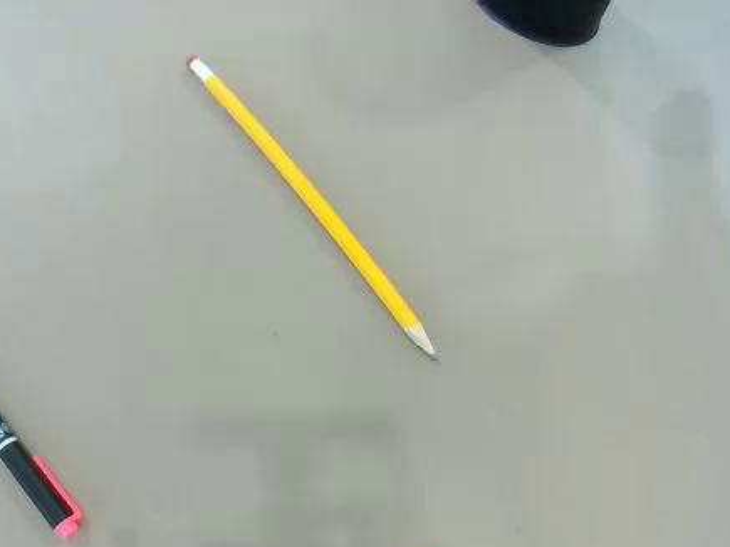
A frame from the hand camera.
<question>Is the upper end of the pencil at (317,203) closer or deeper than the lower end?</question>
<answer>Deeper.</answer>
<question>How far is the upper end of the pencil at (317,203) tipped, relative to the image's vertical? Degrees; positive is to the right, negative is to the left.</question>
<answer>-39</answer>
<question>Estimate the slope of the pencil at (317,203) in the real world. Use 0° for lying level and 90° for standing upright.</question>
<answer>0°.</answer>
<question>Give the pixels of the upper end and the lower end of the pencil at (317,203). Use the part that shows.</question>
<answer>(189,58) and (433,357)</answer>
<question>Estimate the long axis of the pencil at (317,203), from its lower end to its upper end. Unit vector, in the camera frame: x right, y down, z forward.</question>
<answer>(-0.59, -0.78, 0.20)</answer>
